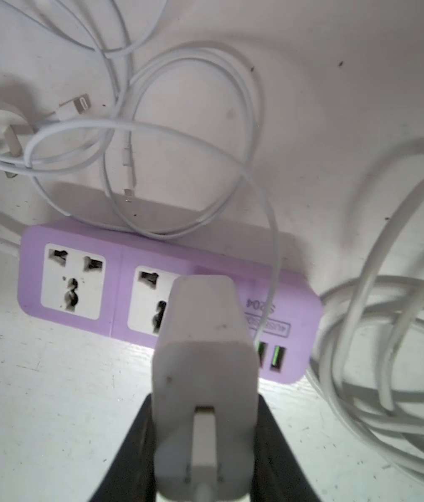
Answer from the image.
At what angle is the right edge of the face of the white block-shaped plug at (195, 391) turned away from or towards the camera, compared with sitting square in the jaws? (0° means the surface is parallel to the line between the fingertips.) towards by 1°
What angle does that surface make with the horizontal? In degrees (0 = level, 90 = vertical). 6°
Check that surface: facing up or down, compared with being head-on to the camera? down
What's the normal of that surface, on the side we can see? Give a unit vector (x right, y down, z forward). x=0.02, y=0.19, z=-0.98
